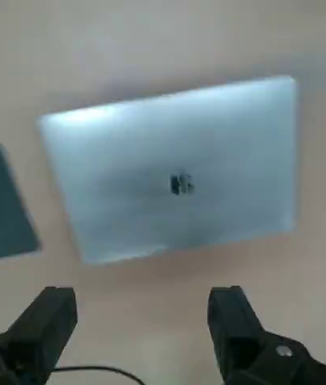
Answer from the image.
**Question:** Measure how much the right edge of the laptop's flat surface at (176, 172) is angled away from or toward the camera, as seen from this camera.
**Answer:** away from the camera by 6°

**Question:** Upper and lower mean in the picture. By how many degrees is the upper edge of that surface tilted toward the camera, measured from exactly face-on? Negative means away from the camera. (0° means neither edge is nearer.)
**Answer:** 19

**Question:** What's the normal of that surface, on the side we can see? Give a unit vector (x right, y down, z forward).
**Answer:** (0.05, 0.39, -0.92)

